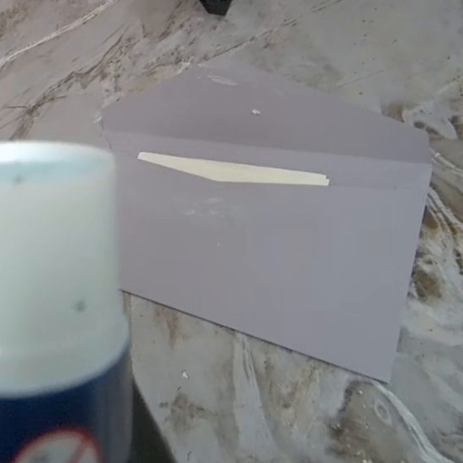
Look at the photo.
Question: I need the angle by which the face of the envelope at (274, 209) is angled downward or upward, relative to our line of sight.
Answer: Up by 32°

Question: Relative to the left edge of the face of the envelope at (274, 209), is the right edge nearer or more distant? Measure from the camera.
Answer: Nearer

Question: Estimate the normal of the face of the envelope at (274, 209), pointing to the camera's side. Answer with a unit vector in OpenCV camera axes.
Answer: [-0.30, -0.48, -0.82]

